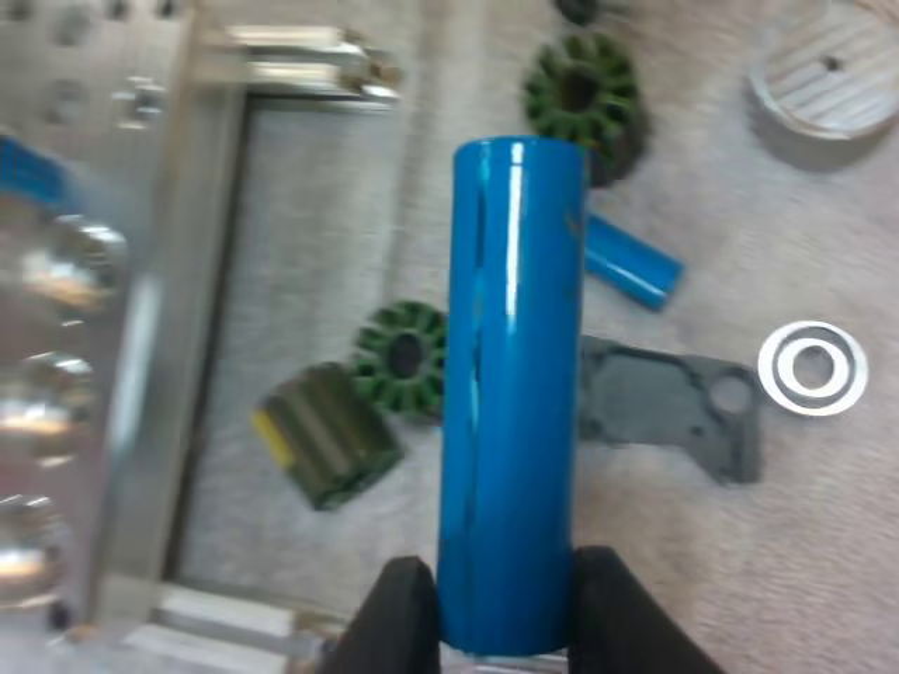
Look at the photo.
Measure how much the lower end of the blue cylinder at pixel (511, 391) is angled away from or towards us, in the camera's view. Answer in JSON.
{"direction": "towards", "degrees": 1}
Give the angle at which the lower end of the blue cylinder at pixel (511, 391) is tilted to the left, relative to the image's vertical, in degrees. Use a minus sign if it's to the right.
3
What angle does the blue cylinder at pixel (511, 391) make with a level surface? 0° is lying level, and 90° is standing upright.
5 degrees
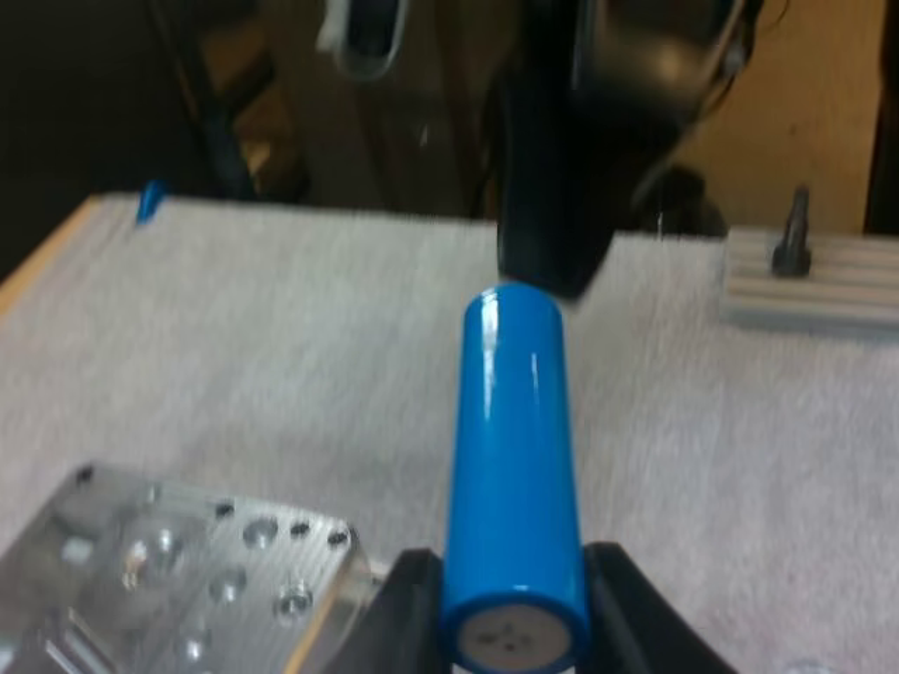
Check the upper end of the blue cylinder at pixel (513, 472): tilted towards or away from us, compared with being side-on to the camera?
away
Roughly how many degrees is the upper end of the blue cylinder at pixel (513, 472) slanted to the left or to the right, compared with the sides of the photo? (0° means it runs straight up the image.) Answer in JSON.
{"direction": "none", "degrees": 0}
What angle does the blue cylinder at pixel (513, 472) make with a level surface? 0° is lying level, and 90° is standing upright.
4 degrees
